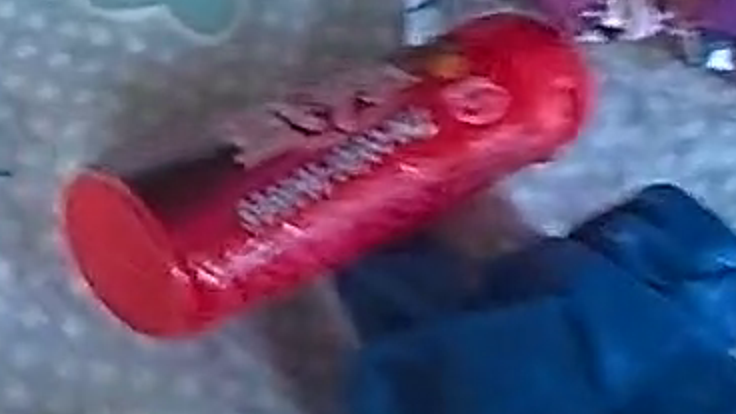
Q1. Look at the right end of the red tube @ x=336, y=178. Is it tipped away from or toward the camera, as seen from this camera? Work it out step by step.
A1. Ends: right x=583, y=49; left x=84, y=294
Axis, left to right (right, down, forward): x=0.73, y=-0.39, z=0.56
Result: away from the camera

